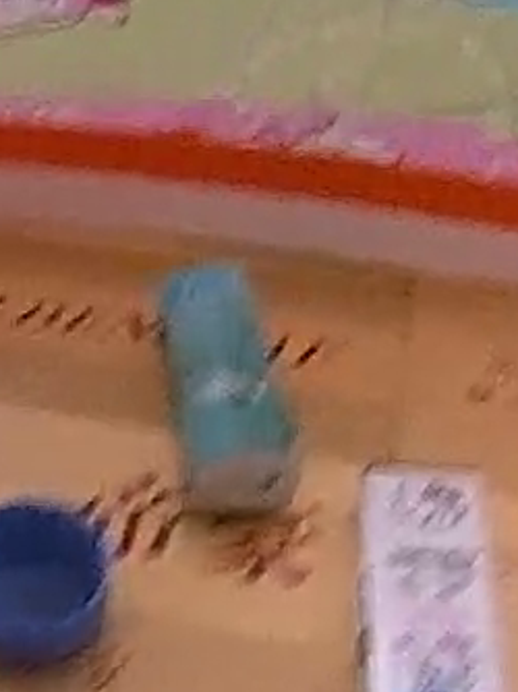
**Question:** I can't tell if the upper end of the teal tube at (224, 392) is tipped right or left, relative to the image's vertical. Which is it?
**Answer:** Left.

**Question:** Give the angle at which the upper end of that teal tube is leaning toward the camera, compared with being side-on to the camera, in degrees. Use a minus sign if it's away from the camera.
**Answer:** -55

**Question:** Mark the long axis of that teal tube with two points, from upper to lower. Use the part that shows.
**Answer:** (197, 264) and (248, 521)

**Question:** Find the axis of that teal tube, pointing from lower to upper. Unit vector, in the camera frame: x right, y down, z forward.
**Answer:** (-0.14, -0.55, 0.83)

